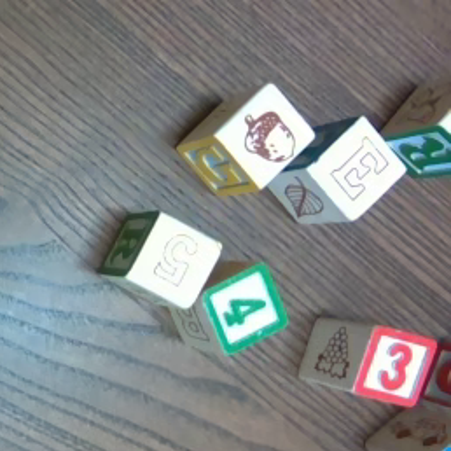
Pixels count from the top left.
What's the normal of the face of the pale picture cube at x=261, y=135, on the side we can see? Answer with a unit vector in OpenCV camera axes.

[0.54, -0.04, -0.84]

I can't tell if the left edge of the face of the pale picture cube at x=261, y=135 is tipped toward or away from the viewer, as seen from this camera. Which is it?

Toward

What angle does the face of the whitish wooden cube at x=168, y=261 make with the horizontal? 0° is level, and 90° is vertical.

3 deg

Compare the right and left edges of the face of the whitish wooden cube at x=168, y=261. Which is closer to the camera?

Left

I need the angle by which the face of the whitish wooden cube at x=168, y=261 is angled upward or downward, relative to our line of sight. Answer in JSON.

{"direction": "down", "degrees": 4}

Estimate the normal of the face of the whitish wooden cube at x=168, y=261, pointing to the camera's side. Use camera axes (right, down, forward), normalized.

[0.53, 0.01, -0.85]

